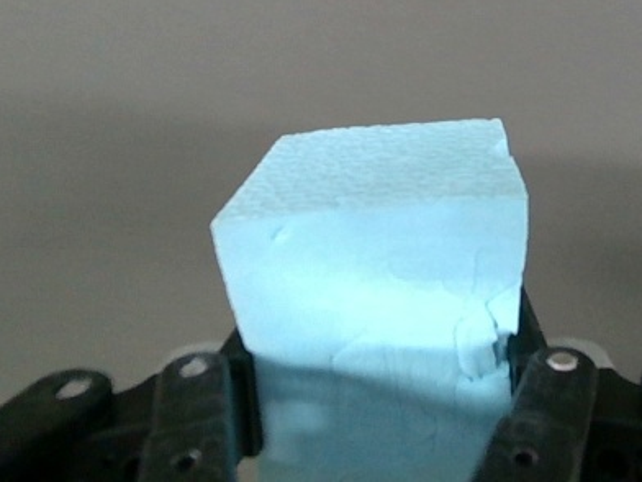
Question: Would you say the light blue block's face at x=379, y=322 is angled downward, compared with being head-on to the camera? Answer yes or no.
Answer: Yes

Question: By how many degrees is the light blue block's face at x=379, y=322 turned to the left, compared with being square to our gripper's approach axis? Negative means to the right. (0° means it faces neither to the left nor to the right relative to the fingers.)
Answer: -1

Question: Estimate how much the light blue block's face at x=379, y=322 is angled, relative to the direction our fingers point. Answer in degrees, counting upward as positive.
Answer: -5

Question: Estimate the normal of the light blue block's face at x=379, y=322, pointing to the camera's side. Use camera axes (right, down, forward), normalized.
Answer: (-0.16, 0.38, -0.91)

